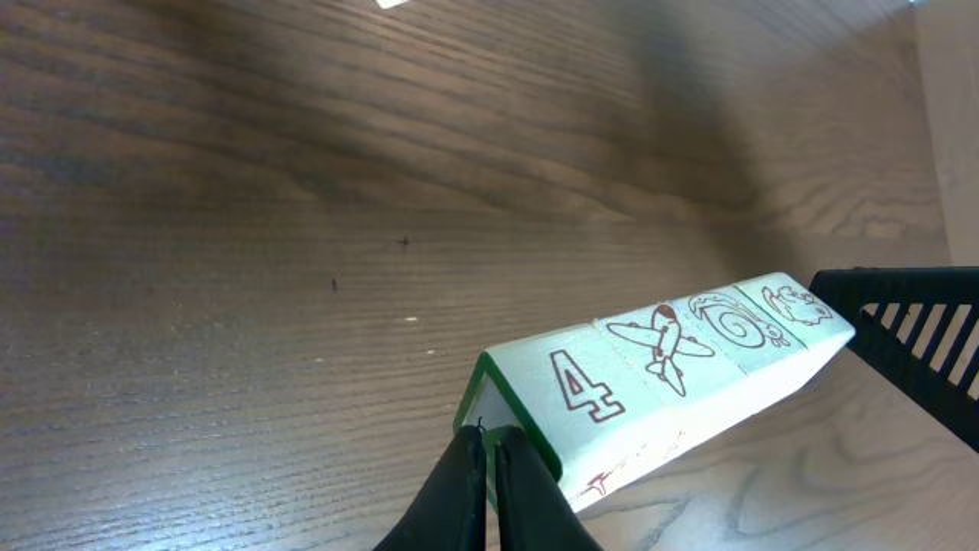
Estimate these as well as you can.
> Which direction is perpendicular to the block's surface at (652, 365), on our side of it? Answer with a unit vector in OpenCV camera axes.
[0.27, -0.74, -0.61]
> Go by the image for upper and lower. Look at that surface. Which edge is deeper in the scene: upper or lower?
upper
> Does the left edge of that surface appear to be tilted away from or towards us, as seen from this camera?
towards
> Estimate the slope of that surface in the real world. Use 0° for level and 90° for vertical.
43°
